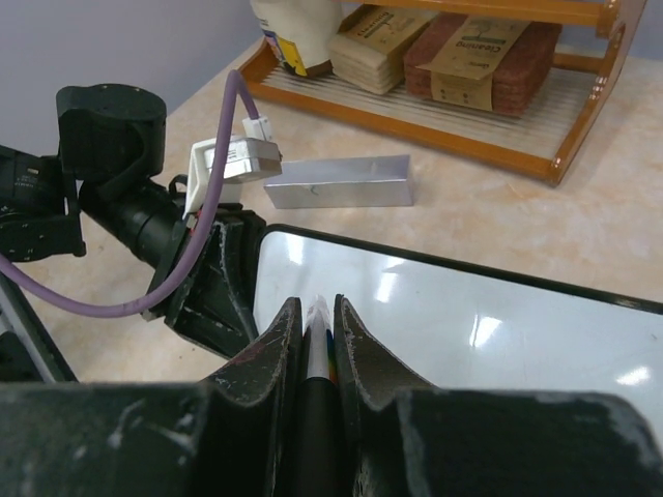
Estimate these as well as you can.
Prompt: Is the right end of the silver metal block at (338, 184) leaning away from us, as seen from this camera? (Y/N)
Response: N

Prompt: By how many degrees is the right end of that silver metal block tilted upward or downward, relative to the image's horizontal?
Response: Up by 3 degrees

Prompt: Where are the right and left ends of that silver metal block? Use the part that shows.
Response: (413, 179) and (264, 188)

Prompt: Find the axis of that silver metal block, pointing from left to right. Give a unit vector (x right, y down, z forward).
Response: (0.95, -0.01, -0.33)

